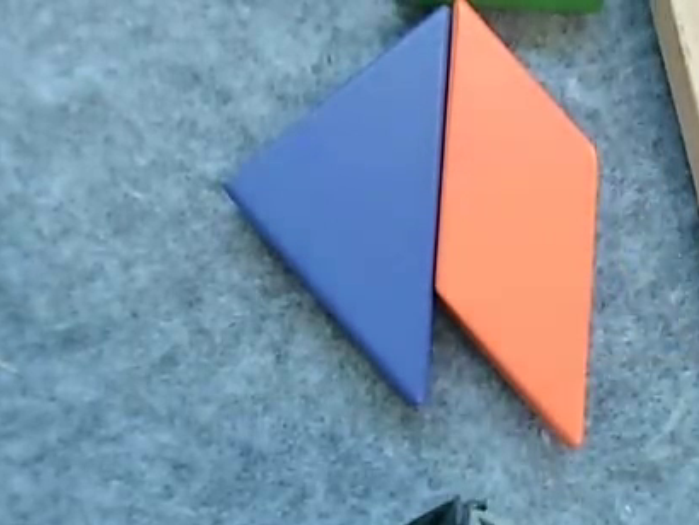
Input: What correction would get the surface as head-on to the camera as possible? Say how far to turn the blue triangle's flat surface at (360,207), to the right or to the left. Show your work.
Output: Normal (right, down, forward): (-0.11, -0.23, -0.97)
Result: turn it 5° right
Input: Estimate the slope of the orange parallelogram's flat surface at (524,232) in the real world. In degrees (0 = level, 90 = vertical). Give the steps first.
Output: Normal (right, down, forward): (-0.10, -0.23, -0.97)
Up: (-0.11, -0.23, -0.97)
Result: 1°
